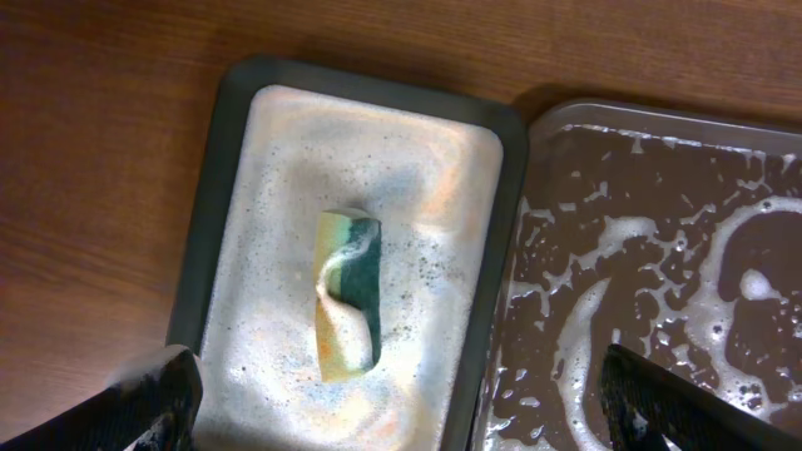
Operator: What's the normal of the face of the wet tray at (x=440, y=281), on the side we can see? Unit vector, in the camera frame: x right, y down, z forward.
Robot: x=-0.02, y=0.00, z=-1.00
